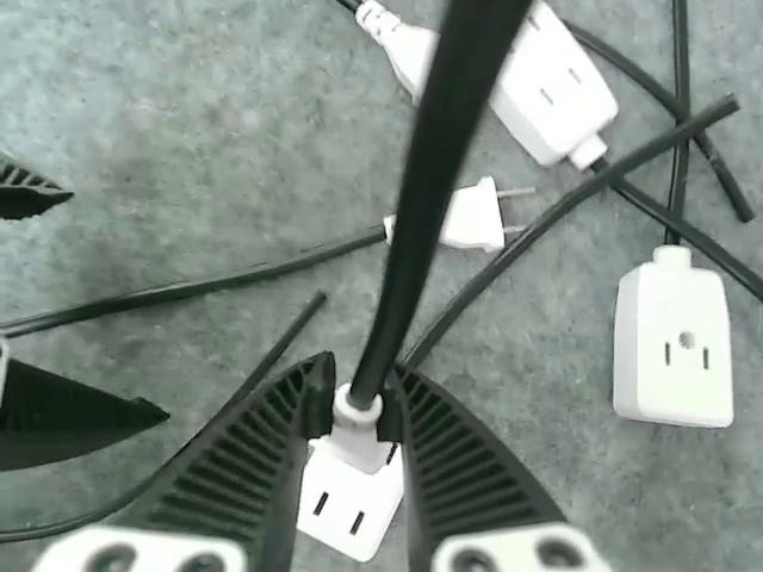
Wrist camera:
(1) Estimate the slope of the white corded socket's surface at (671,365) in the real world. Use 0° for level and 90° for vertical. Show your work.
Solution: Normal (right, down, forward): (-0.01, -0.26, -0.97)
Up: (0.01, -0.11, -0.99)
Result: 8°
